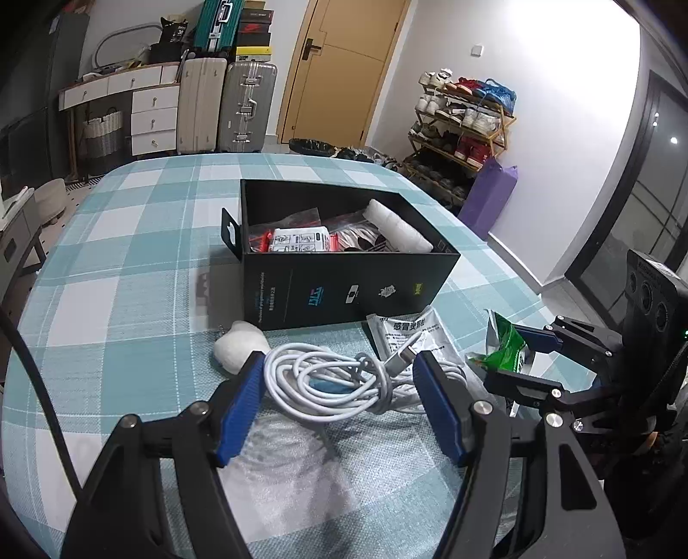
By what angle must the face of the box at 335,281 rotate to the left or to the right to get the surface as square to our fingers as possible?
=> turn it 22° left
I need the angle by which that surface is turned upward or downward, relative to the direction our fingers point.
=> 31° down
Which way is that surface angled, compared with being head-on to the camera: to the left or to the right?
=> right
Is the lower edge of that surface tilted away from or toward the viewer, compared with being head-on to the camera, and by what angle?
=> 45° away
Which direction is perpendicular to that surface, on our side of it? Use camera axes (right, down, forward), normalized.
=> [0.34, 0.67, -0.66]
